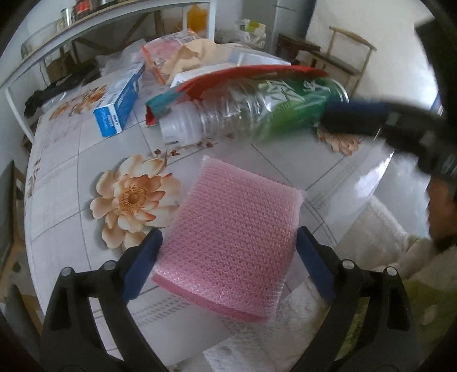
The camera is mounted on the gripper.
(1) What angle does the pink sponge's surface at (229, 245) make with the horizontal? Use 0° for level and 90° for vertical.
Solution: 4°
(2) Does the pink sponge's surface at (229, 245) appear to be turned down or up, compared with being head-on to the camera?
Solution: up
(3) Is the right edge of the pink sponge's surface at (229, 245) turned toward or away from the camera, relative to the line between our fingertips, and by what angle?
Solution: away from the camera by 3°
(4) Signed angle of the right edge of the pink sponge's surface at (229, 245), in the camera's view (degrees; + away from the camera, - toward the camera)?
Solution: 4
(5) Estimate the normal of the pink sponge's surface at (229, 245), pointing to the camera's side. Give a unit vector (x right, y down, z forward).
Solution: x=0.06, y=-0.49, z=-0.87
